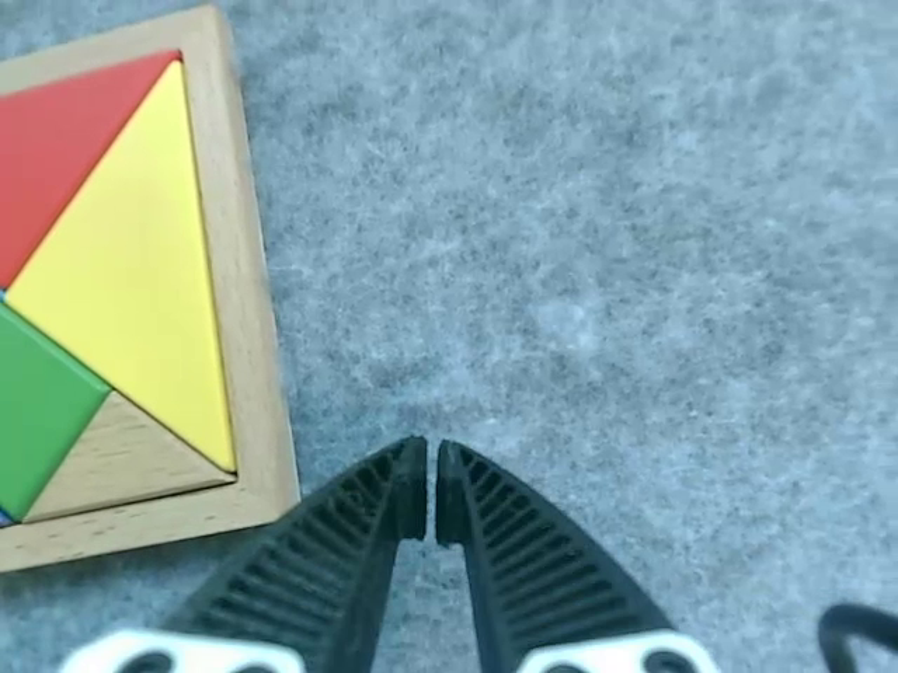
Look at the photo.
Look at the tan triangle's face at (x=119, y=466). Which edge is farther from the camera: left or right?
Left.
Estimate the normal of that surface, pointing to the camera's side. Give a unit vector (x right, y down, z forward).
x=-0.12, y=-0.11, z=-0.99
